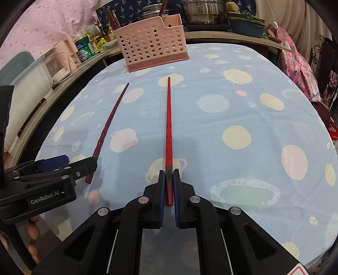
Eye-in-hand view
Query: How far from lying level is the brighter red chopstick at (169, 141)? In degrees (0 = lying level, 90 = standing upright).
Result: 1°
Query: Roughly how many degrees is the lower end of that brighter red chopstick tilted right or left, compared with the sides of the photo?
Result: 0°
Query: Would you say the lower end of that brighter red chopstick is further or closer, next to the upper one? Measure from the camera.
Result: closer
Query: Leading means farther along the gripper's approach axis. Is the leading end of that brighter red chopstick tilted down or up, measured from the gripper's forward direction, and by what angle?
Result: 37° up
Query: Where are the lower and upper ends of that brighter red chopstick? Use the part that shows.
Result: (169, 206) and (168, 77)
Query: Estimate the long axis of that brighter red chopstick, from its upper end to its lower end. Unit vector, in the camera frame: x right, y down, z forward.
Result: (0.00, 0.76, -0.64)
